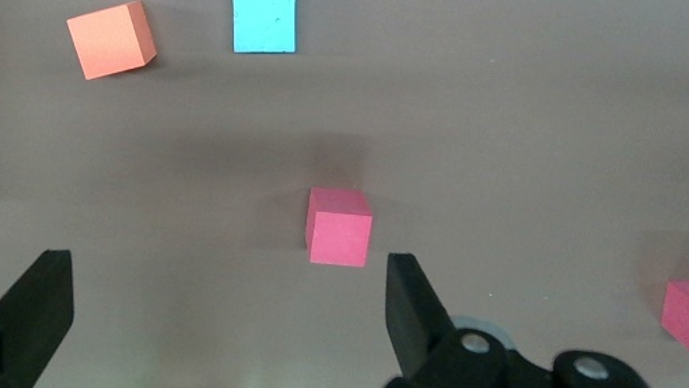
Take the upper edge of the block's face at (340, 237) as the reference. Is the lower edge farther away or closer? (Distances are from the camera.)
Farther away.
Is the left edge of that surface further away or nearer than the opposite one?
Nearer.
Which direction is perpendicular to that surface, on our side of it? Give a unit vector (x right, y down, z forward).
[0.13, 0.43, -0.90]
